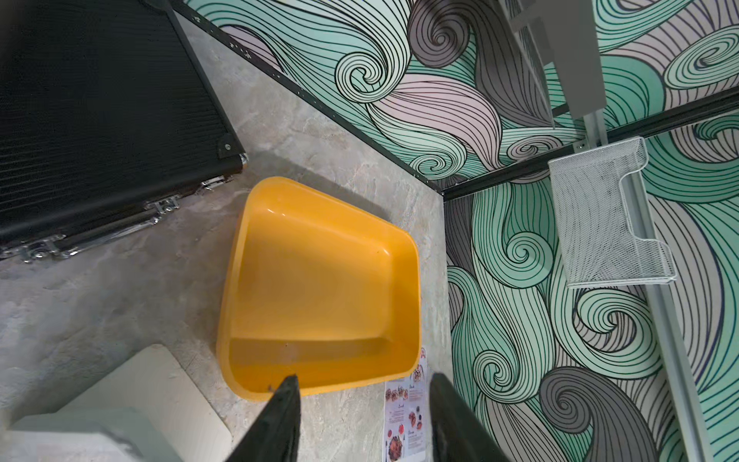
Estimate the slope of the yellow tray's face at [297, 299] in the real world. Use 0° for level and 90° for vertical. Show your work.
Normal (right, down, forward): [0.71, -0.20, -0.68]
Up: [0.71, -0.21, -0.67]
Result: 1 degree
